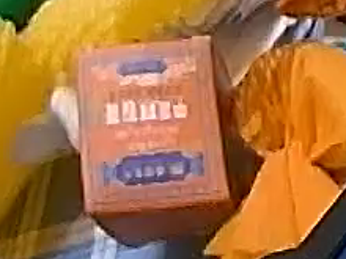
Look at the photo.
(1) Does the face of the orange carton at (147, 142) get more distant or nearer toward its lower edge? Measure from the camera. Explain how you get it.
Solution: Normal (right, down, forward): x=-0.23, y=-0.24, z=-0.94
Result: Nearer
